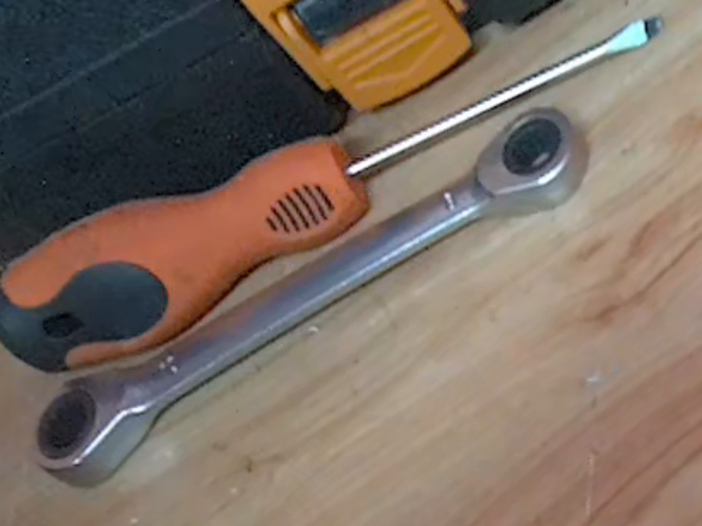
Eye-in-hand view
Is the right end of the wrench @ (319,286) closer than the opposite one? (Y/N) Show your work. Ends: right (581,135); left (32,452)
Axis, left to right (right, down, forward): (0.82, -0.49, -0.30)
Result: Y
